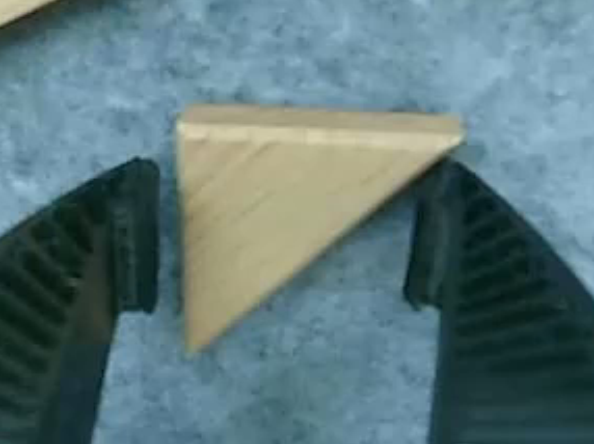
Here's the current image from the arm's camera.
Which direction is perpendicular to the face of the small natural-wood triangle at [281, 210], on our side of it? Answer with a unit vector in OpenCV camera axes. (-0.05, 0.49, -0.87)
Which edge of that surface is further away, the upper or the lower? Lower.
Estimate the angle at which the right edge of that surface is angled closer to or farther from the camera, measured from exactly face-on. Closer by 4°.
